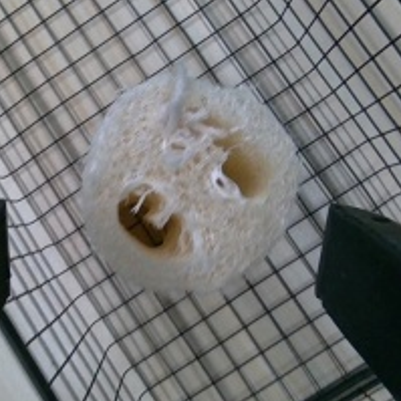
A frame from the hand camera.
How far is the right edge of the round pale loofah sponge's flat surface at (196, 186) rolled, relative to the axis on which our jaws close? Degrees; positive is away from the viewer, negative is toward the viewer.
0

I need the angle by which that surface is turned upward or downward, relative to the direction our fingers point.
7 degrees up

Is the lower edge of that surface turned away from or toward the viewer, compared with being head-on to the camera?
Away

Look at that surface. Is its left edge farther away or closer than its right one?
Closer

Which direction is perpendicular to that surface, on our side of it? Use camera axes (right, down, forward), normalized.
x=0.19, y=0.19, z=-0.96

